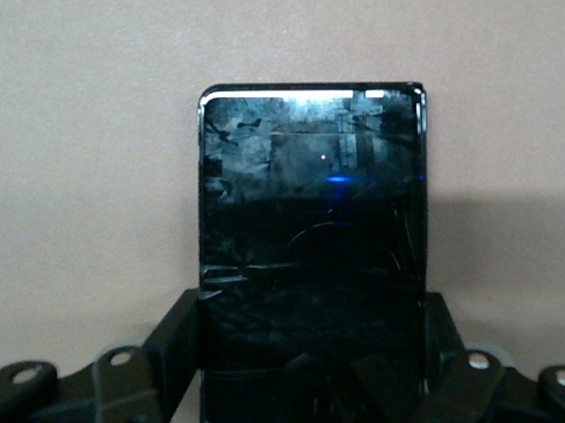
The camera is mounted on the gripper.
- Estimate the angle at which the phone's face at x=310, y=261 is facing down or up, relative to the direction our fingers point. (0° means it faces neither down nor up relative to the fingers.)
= up by 8 deg
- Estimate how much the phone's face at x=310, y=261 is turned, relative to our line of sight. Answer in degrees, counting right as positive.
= -5
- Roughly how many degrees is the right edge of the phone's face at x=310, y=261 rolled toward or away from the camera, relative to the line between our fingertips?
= toward the camera by 1 deg
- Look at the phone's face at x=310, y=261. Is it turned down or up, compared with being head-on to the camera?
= down
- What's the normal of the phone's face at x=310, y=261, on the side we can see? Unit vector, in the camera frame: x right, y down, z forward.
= x=-0.15, y=0.12, z=-0.98
